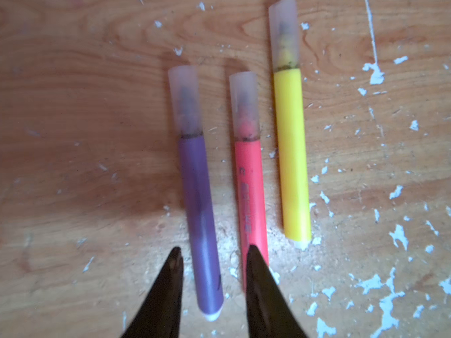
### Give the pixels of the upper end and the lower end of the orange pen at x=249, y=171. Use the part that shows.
x=241, y=72 and x=258, y=286

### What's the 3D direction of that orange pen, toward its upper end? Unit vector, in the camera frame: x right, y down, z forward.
x=-0.09, y=-0.97, z=-0.23

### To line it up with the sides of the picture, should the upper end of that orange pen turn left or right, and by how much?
Turn it 5° right.

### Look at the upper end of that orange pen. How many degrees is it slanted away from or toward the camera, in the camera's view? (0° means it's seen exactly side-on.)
17° toward the camera.

